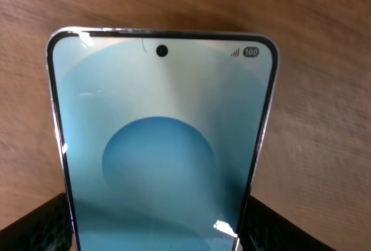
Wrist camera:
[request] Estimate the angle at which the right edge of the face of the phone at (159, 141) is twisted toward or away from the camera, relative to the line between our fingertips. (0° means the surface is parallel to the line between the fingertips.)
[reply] Away from the camera by 1°.
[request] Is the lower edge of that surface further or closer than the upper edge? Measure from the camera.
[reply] Further.
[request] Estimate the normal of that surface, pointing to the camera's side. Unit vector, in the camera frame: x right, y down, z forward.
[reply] [0.13, 0.38, -0.92]
